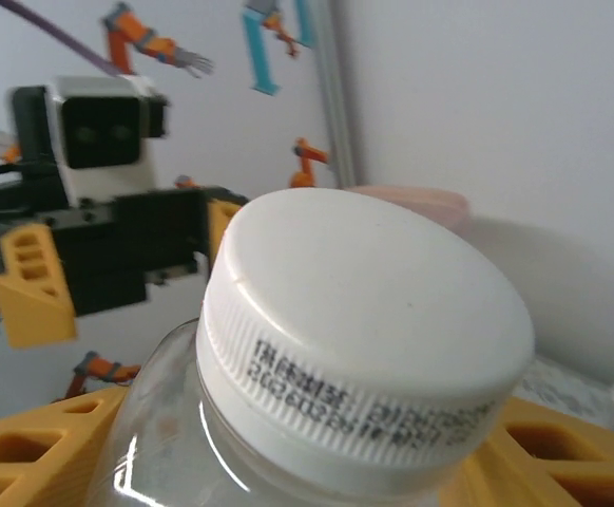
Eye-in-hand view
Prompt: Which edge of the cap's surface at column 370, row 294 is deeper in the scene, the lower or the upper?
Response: upper

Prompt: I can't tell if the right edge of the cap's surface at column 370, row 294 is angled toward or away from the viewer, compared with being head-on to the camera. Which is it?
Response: away

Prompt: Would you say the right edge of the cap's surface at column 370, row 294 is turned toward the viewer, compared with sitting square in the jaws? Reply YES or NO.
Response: NO

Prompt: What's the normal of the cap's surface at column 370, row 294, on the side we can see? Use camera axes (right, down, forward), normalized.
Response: (0.22, -0.77, -0.60)

